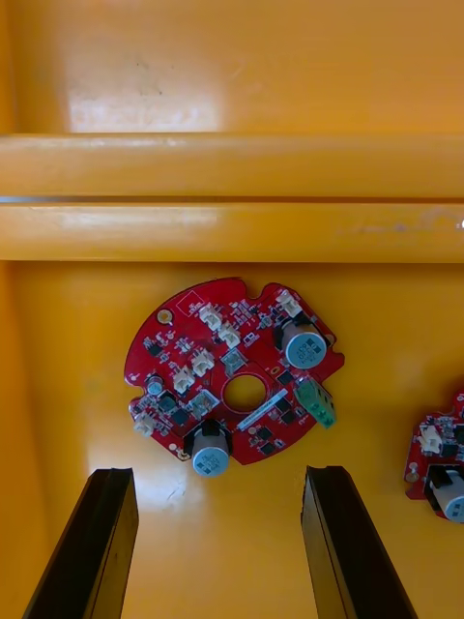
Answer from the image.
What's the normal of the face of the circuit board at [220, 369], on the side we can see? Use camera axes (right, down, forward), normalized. x=0.05, y=0.35, z=-0.94
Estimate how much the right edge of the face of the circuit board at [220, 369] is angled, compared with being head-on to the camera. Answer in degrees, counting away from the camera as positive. 2
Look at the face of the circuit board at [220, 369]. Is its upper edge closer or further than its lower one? closer
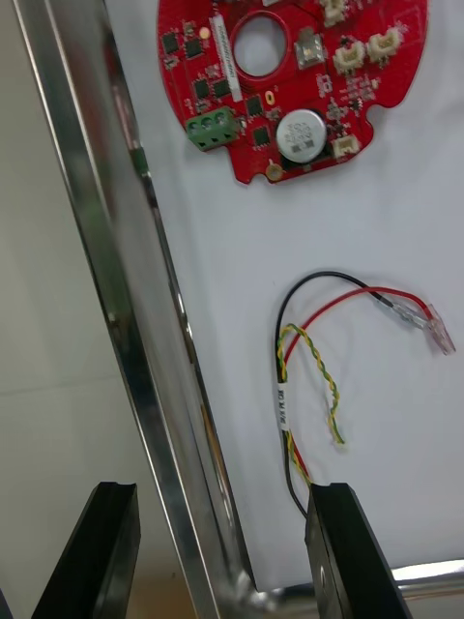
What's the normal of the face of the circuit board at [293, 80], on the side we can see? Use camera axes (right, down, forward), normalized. x=-0.22, y=0.32, z=-0.92
